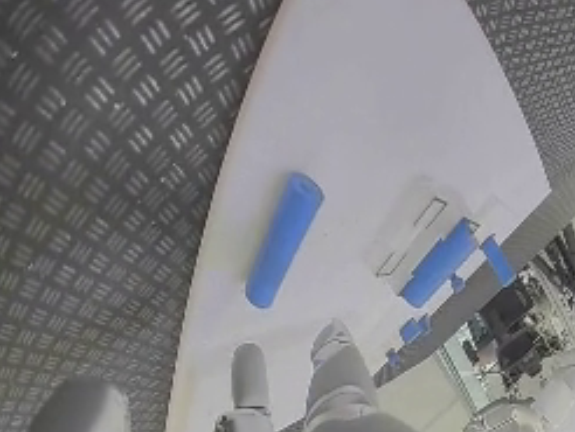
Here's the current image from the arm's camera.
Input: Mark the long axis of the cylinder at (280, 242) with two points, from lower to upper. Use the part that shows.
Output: (253, 305) and (310, 179)
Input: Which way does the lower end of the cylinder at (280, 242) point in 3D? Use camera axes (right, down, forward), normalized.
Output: [-0.40, 0.72, 0.56]
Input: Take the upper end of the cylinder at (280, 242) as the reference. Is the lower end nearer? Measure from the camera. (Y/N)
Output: N
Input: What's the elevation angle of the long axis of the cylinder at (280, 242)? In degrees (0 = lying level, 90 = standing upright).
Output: 4 deg.
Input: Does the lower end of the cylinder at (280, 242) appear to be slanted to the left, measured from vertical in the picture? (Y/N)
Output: Y
